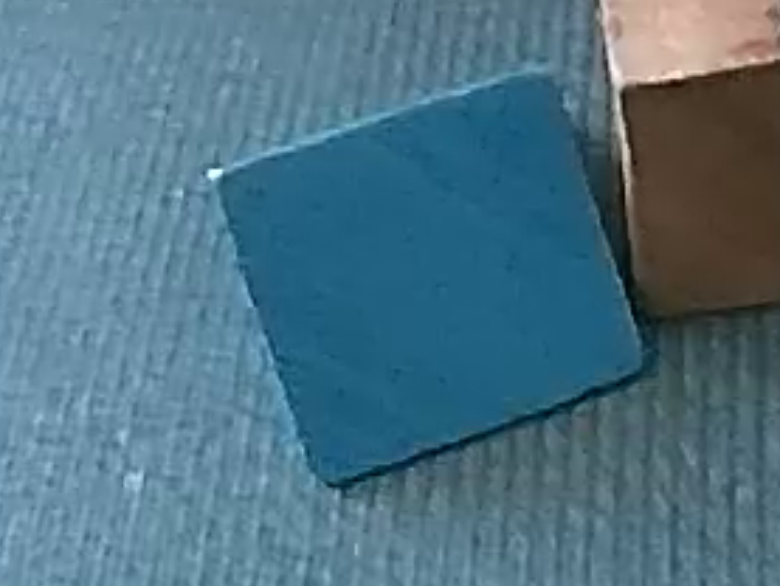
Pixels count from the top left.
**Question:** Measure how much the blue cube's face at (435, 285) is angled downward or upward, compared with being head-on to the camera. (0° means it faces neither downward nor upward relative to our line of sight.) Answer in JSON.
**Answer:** {"direction": "down", "degrees": 5}

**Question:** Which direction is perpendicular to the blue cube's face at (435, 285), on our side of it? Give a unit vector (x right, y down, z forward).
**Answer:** x=-0.01, y=0.09, z=-1.00

